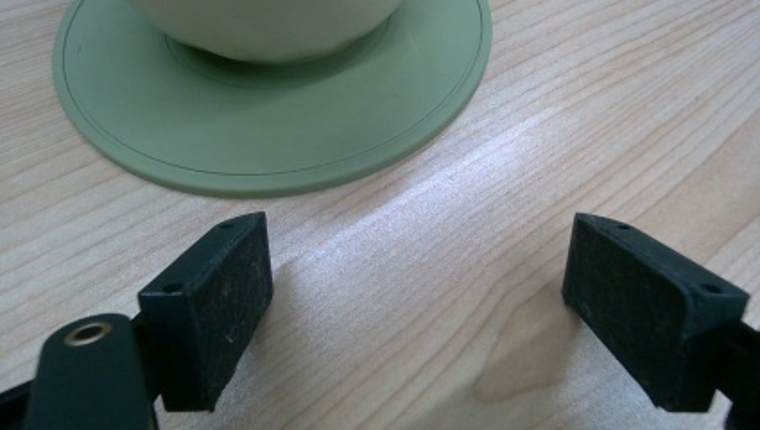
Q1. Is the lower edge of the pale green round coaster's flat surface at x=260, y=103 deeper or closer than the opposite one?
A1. Closer

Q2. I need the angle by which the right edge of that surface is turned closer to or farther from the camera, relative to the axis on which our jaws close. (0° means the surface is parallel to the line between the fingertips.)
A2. 0°

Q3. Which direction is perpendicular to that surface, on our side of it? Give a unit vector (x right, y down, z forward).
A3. x=0.00, y=-0.45, z=-0.89

